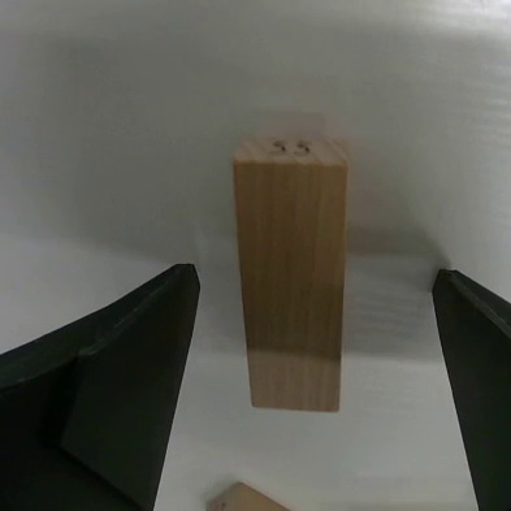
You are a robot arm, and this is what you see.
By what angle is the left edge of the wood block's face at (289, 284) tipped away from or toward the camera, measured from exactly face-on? 7° away from the camera
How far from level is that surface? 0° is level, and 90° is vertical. 3°
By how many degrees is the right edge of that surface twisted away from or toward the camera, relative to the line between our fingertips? 3° toward the camera
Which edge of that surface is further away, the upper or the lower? the lower edge
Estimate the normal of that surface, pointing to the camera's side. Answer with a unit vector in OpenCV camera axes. [-0.15, 0.52, -0.84]
